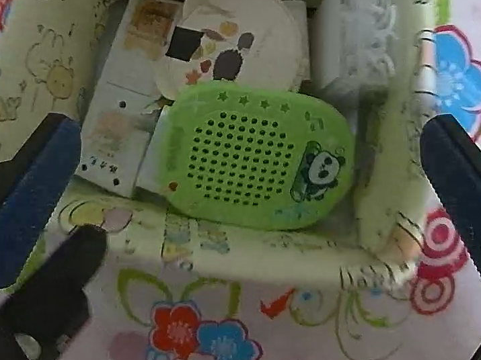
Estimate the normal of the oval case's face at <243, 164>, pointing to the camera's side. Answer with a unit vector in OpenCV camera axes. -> x=0.02, y=0.43, z=-0.90
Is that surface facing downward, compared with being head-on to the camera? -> yes
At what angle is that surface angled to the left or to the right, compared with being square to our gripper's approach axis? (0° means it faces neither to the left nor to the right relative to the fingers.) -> 2° to the right
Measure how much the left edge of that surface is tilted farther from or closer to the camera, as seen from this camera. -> 1° closer to the camera
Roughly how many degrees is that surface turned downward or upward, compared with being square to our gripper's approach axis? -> 14° upward
